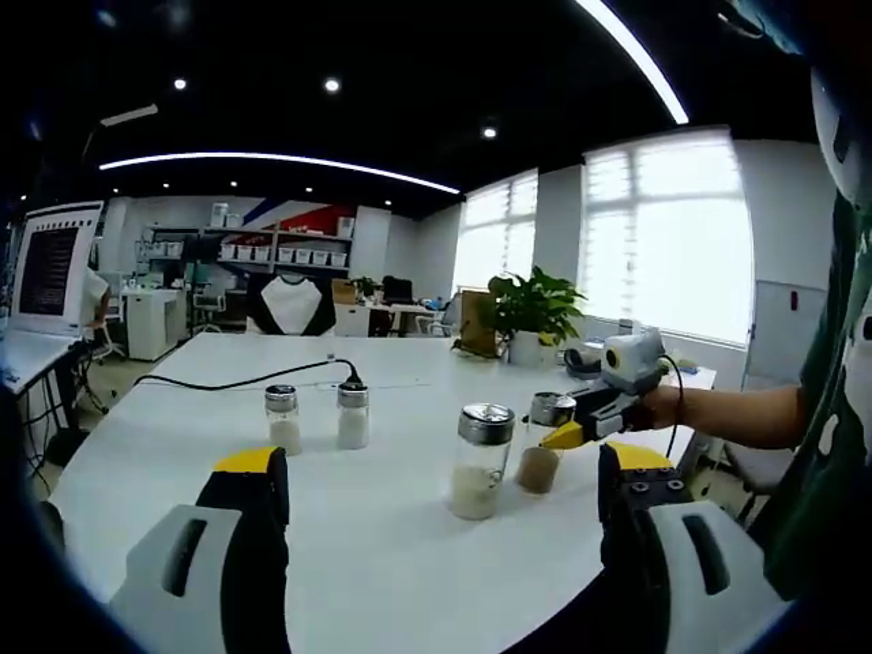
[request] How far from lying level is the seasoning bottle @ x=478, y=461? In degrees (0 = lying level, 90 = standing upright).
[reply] 86 degrees
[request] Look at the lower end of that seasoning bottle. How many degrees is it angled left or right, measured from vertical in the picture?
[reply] 8 degrees left
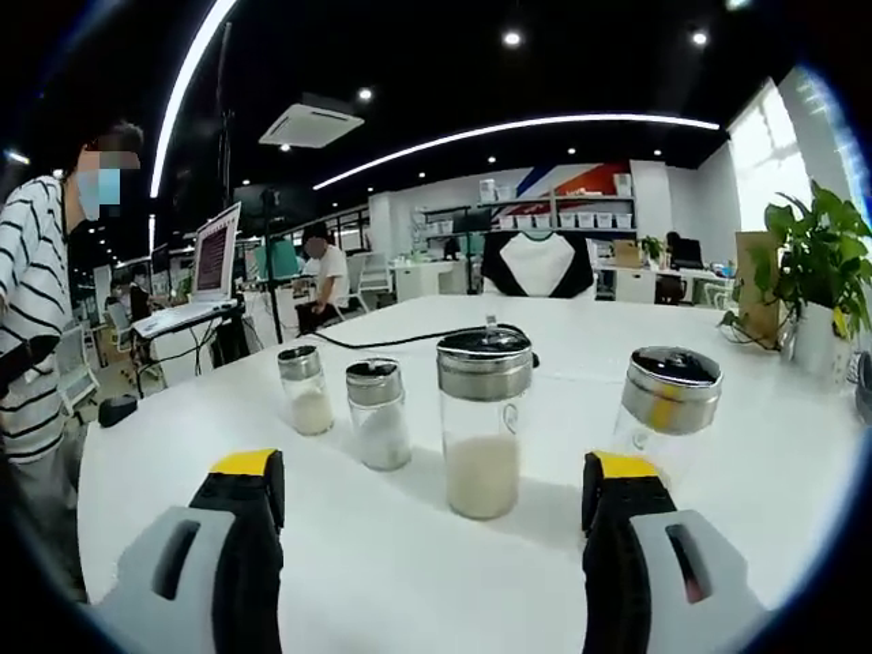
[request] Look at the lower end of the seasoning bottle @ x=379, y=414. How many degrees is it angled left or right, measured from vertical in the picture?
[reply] 7 degrees right
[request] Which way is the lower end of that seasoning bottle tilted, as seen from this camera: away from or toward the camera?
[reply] away
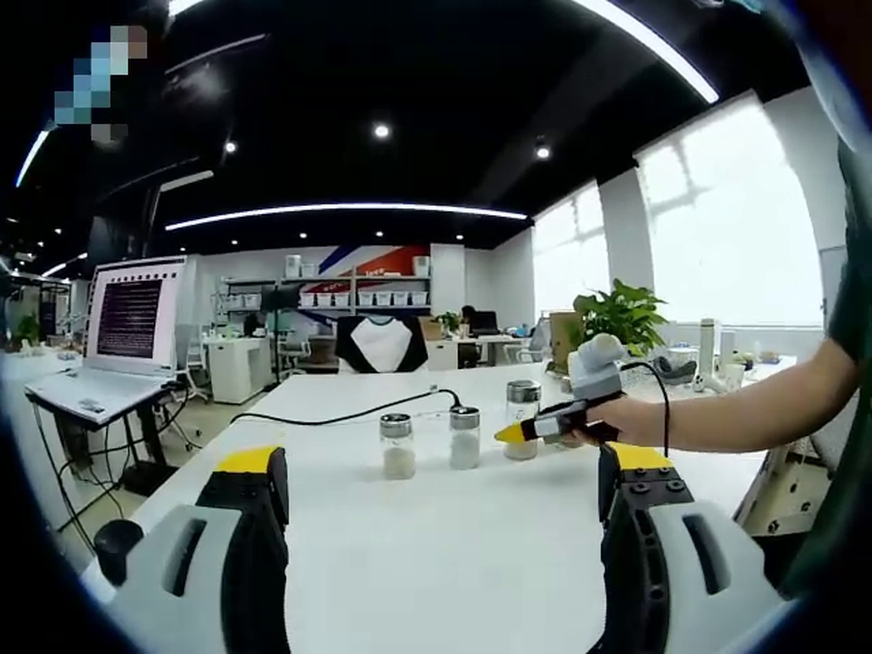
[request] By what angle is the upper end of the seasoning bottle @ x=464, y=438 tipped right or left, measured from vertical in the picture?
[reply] 1 degree left
